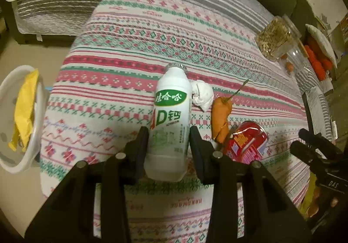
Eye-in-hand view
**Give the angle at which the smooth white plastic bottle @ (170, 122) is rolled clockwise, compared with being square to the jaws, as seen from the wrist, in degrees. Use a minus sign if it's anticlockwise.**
8

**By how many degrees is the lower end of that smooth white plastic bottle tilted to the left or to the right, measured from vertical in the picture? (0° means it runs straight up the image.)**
6° left

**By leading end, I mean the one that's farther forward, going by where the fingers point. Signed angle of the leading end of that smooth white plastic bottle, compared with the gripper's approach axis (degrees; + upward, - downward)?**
50

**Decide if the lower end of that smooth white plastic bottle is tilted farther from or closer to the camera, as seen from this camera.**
Closer

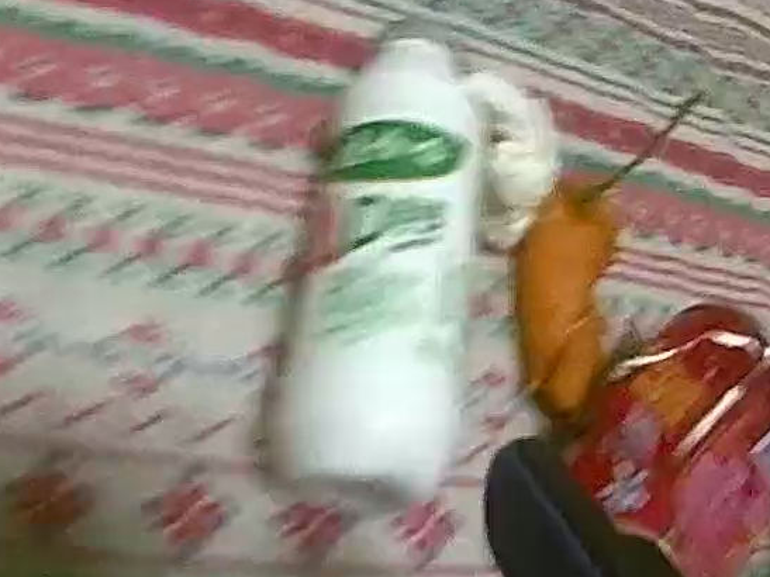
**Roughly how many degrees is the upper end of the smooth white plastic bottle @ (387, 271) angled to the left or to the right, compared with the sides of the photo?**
6° right

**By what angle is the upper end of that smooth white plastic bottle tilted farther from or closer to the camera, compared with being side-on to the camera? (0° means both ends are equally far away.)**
31° farther

